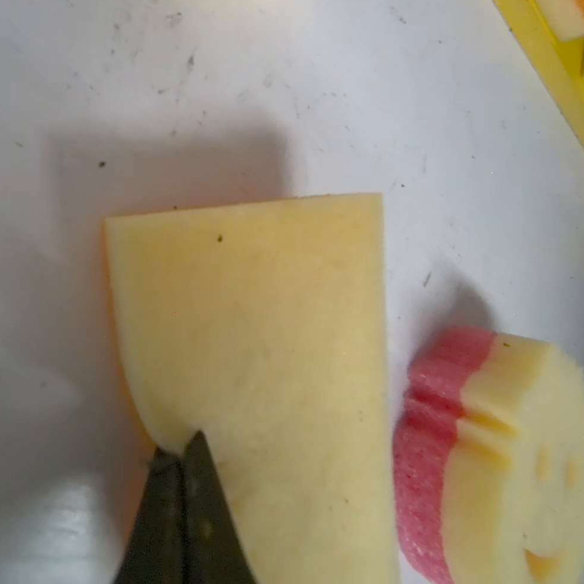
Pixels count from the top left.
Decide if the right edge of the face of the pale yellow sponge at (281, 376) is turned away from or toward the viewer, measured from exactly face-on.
away
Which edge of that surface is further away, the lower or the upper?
lower
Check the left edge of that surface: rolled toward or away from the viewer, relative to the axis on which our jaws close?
toward
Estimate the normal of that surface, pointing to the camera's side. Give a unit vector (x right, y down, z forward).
x=0.62, y=0.17, z=-0.77
